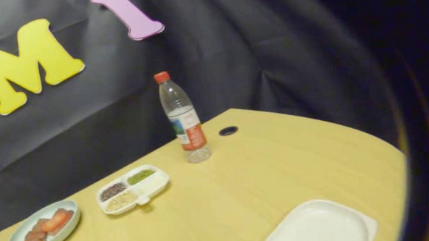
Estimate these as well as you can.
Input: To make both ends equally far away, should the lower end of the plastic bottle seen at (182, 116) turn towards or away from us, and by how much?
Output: Turn it 6 degrees towards us
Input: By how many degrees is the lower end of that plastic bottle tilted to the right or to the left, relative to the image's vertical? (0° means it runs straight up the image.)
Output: 25 degrees to the right
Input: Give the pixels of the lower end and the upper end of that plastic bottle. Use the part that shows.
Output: (200, 161) and (159, 72)
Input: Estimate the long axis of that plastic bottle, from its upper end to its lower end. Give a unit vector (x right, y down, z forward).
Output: (0.31, 0.94, 0.16)
